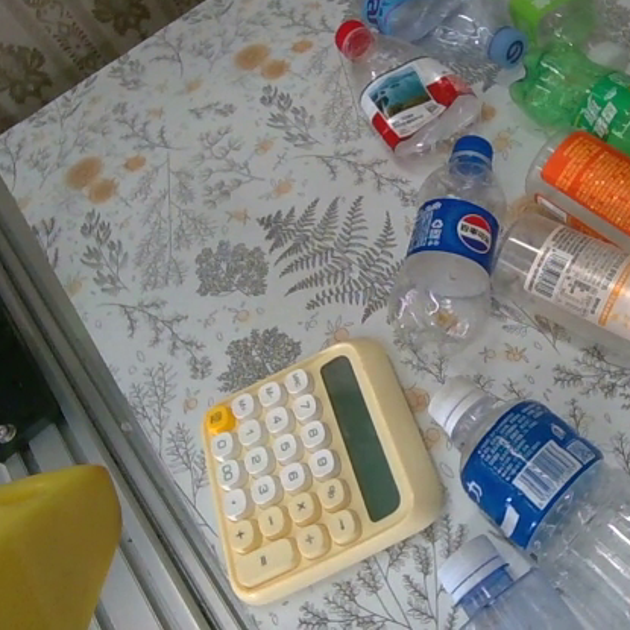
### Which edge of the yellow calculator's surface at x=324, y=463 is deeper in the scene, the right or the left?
the left edge

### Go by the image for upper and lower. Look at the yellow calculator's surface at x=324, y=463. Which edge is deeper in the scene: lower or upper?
the upper edge

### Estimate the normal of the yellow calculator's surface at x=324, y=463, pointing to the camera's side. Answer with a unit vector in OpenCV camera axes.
[-0.31, -0.46, -0.83]

